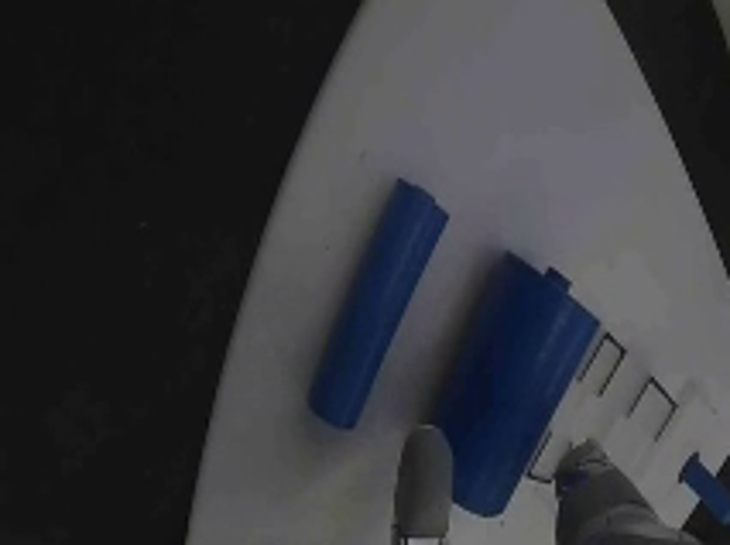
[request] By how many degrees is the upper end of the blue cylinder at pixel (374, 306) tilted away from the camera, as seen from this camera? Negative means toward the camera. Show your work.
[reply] Ends: upper (426, 192); lower (329, 421)
Axis, lower to upper (right, down, forward): (0.46, -0.89, -0.05)
Result: -6
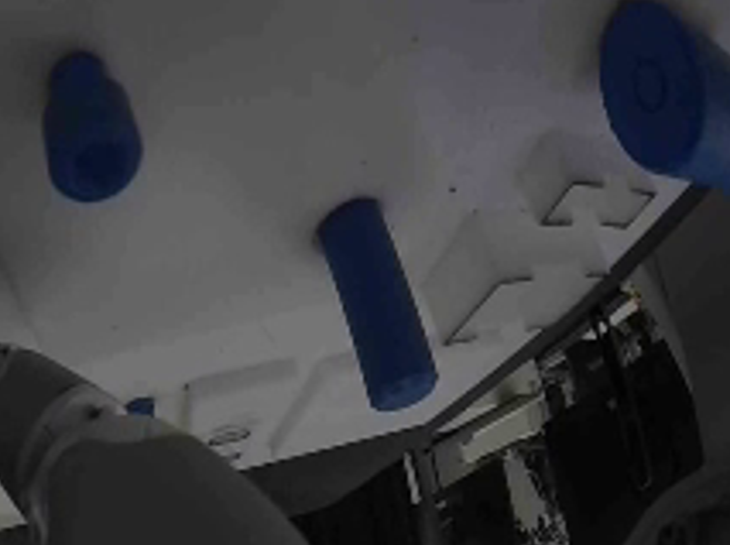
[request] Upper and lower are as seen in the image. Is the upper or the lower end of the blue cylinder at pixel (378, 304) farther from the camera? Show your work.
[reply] Ends: upper (342, 205); lower (408, 406)
Axis, lower to upper (right, down, forward): (-0.36, -0.85, 0.39)
Result: upper
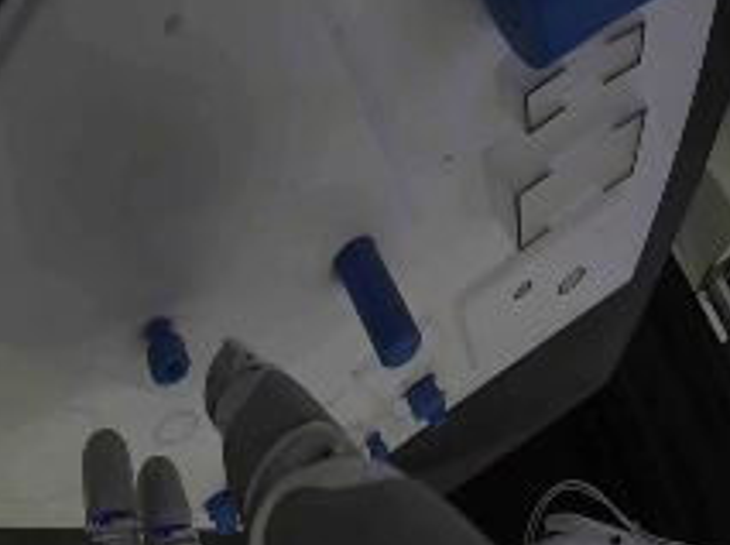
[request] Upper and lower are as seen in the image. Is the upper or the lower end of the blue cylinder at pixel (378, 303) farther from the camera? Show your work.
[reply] Ends: upper (348, 244); lower (407, 362)
Axis, lower to upper (right, down, forward): (-0.48, -0.76, 0.43)
Result: upper
